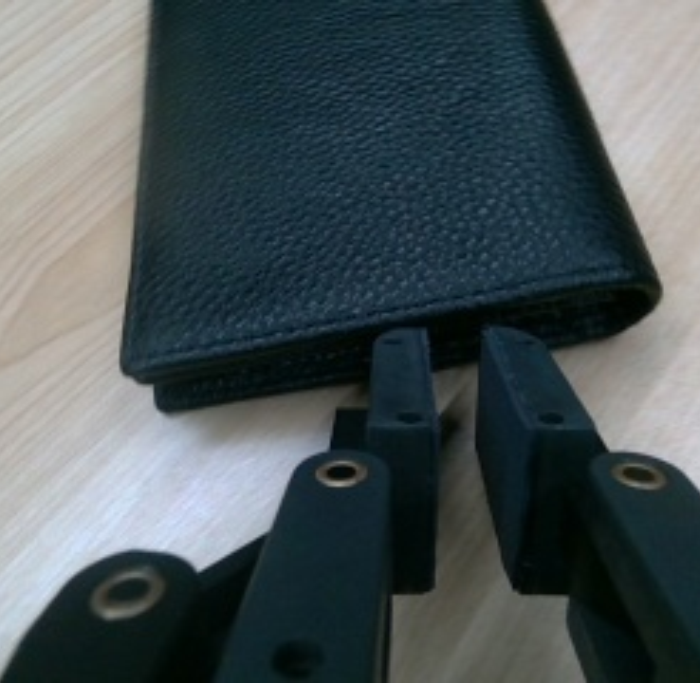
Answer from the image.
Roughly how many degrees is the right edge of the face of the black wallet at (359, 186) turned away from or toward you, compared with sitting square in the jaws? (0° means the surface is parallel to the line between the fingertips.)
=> toward by 6 degrees
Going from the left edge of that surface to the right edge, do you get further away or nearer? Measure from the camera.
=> nearer
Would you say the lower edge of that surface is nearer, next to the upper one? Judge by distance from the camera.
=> yes
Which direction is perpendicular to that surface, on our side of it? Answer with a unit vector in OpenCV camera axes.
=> [-0.17, -0.45, -0.88]
